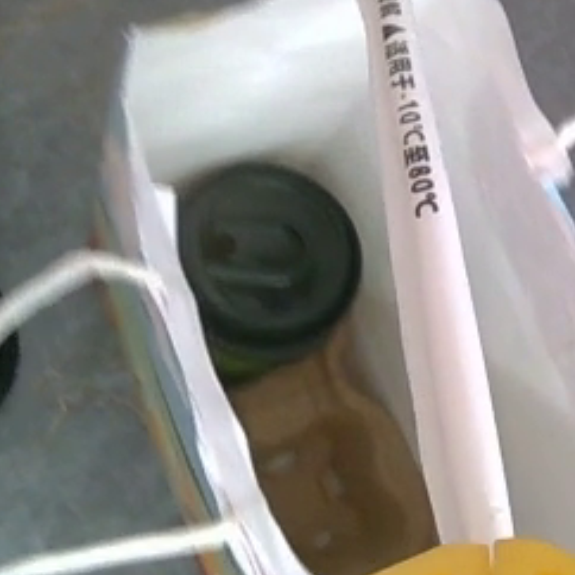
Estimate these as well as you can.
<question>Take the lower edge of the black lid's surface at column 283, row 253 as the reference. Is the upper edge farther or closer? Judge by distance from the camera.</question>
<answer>farther</answer>
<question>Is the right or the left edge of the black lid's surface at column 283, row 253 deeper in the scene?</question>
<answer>right</answer>
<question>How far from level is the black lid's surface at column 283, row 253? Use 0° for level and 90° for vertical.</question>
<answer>5 degrees</answer>
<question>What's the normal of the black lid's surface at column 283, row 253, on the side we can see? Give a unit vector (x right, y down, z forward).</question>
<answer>x=0.21, y=-0.29, z=-0.93</answer>
